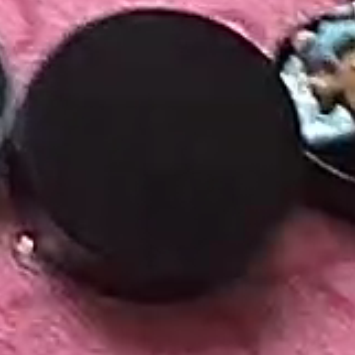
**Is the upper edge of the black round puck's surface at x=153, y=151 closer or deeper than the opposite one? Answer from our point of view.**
Deeper

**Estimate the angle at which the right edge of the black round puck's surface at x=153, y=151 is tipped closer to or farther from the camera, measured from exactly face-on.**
13° farther

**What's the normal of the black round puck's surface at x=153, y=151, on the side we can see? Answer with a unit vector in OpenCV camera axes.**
[0.22, -0.33, -0.92]

